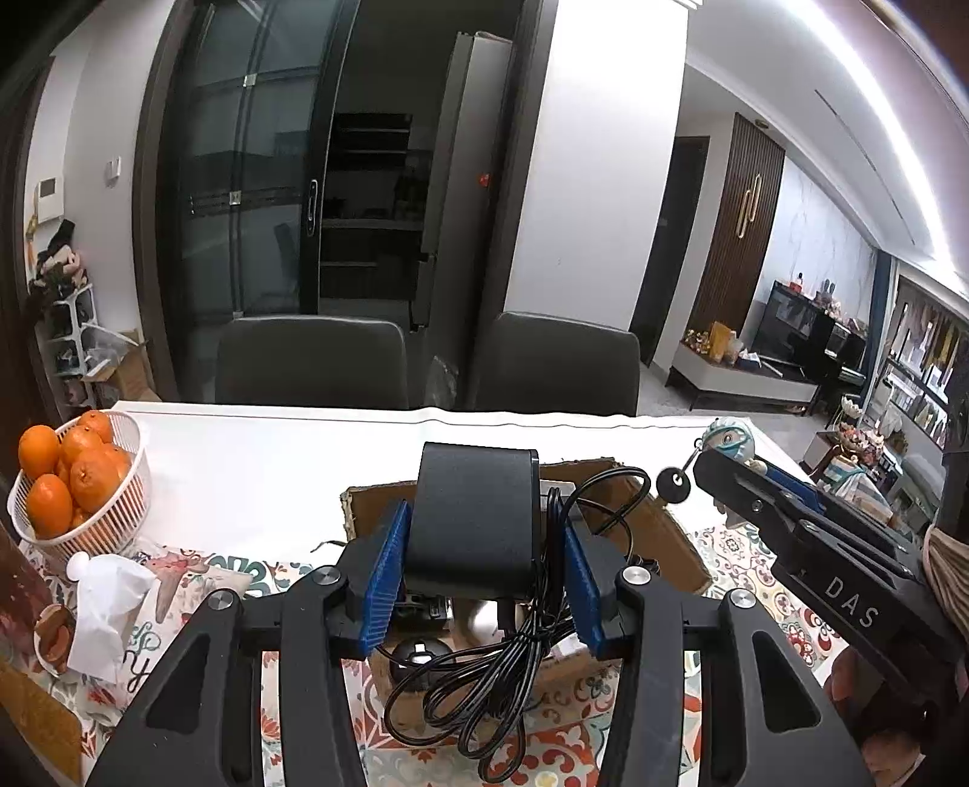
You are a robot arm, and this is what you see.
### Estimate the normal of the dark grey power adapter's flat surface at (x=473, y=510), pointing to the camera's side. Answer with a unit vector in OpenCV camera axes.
x=0.01, y=-0.70, z=-0.72

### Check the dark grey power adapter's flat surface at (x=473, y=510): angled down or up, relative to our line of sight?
Up

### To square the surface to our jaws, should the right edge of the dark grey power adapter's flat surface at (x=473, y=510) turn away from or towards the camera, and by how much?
Turn it 1° away from the camera

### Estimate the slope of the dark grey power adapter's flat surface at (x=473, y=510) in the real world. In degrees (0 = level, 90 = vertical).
18°

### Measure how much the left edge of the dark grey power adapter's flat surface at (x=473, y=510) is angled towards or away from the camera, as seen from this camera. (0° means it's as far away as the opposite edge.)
1° away from the camera

